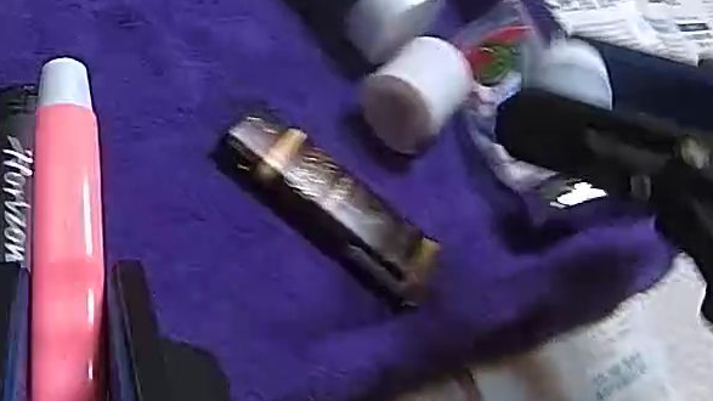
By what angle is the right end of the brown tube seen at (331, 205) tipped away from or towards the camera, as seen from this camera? Away from the camera by 3 degrees.
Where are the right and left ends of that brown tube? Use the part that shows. (427, 288) and (233, 123)
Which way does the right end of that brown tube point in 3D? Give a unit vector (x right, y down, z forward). [0.77, 0.64, 0.08]
